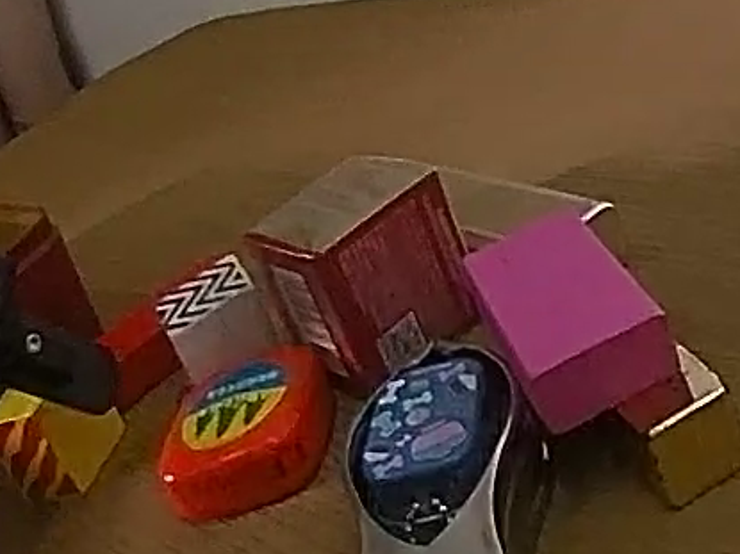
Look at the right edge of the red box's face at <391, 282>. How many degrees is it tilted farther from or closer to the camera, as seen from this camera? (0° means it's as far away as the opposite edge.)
farther from the camera by 26 degrees
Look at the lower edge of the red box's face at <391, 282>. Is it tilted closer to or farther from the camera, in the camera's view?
farther from the camera
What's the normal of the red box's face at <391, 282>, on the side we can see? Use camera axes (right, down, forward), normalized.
(0.41, 0.16, -0.90)
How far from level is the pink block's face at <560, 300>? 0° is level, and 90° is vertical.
3 degrees
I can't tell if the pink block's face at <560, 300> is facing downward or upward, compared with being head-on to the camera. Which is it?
upward
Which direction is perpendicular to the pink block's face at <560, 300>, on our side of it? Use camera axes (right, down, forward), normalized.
(-0.41, -0.79, -0.45)
